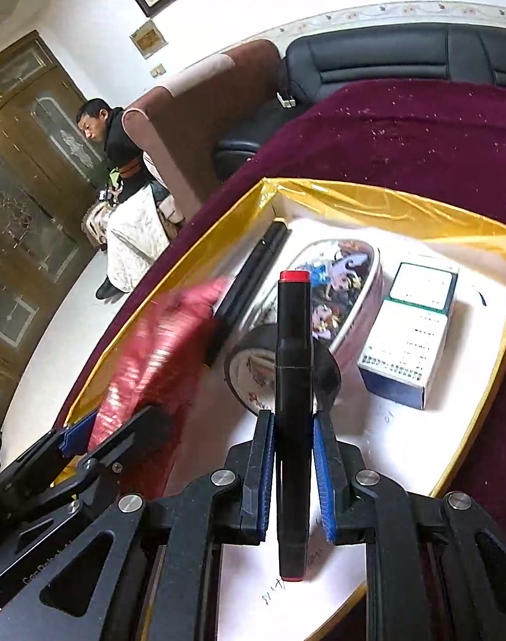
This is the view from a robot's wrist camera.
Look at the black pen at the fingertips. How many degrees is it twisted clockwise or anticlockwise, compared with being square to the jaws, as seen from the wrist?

1° anticlockwise.

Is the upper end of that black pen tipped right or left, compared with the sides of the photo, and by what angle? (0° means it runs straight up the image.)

0°.

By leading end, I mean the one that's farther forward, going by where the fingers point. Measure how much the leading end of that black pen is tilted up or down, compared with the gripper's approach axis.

72° up.

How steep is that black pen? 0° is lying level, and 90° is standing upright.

26°.

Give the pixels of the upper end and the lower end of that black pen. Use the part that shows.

293,270 and 294,581

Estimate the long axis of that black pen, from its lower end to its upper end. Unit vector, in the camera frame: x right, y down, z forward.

(0.00, -0.99, 0.11)

